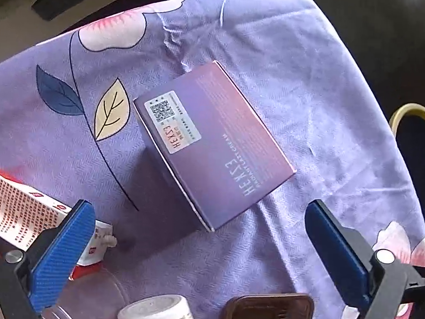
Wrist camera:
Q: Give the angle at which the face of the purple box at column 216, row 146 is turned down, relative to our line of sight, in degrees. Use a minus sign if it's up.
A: -20
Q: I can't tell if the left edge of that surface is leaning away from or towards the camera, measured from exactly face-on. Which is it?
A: Towards the camera
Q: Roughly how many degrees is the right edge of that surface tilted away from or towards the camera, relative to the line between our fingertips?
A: Away from the camera by 7 degrees
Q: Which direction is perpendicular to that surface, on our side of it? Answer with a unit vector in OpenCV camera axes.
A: (0.19, -0.29, -0.94)
